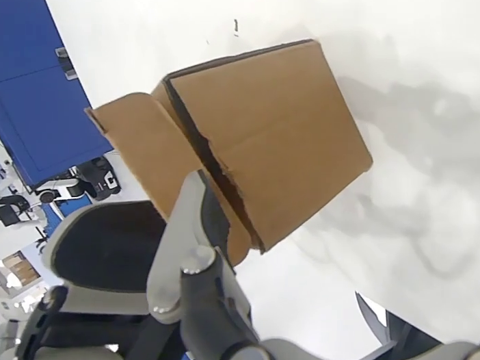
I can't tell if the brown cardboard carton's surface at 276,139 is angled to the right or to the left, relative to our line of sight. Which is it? to the right
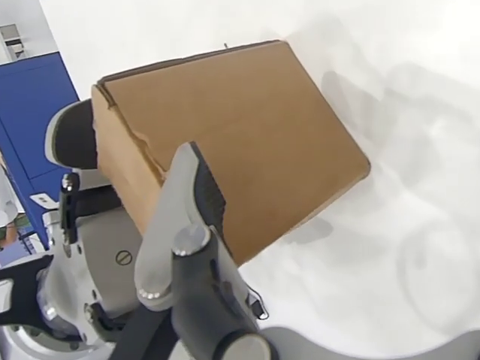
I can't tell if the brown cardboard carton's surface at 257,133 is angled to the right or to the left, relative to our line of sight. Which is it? to the right
